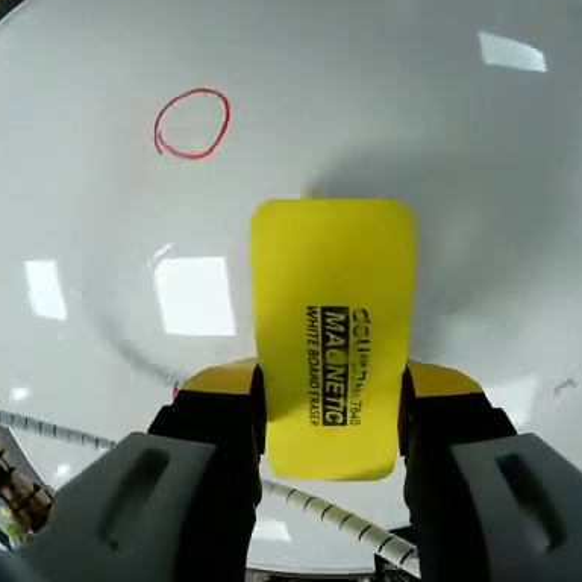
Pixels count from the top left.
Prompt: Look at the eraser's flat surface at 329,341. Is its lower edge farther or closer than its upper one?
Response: farther

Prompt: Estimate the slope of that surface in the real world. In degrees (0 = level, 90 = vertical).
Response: 5 deg

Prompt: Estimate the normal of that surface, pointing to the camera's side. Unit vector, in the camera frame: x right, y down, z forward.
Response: x=-0.14, y=0.24, z=-0.96

